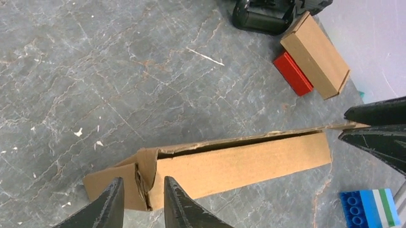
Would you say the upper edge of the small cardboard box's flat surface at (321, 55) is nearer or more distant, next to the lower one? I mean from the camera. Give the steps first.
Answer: Normal (right, down, forward): [0.59, -0.34, -0.73]
Result: More distant.
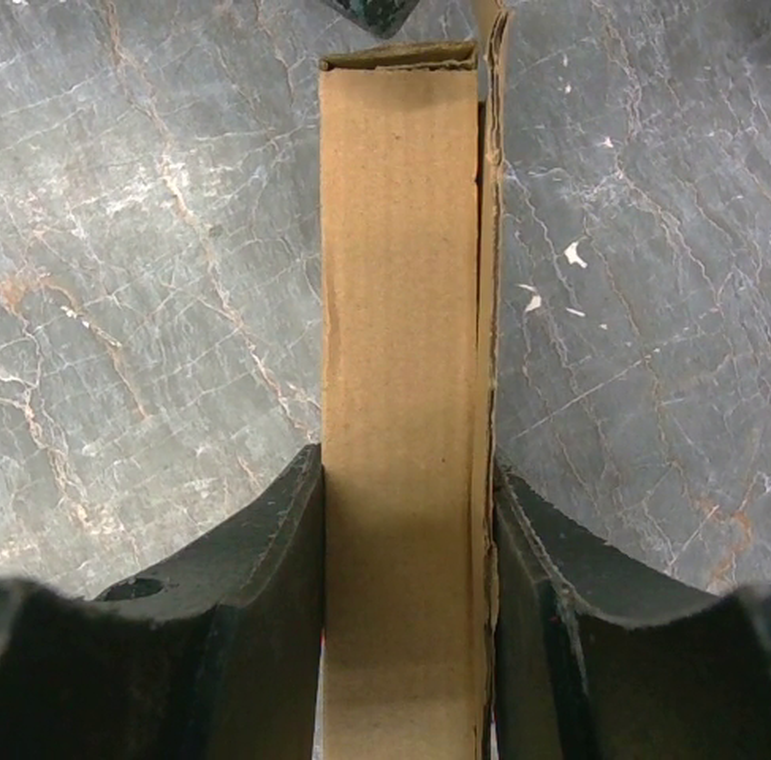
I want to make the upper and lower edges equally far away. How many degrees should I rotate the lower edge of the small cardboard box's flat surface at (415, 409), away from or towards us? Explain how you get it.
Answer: Normal (right, down, forward): [-0.04, 0.03, -1.00]
Result: Turn it 4 degrees towards us.
